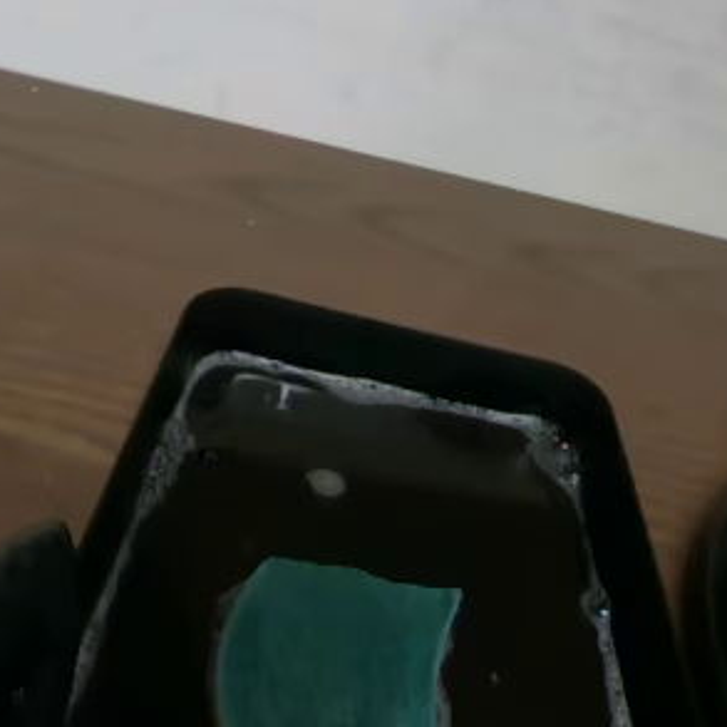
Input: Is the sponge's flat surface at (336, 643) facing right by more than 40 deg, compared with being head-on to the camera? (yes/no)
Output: No
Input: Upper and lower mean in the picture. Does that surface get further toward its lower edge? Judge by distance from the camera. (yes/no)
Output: No
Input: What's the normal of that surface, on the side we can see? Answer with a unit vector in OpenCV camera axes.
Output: x=0.25, y=-0.76, z=-0.60
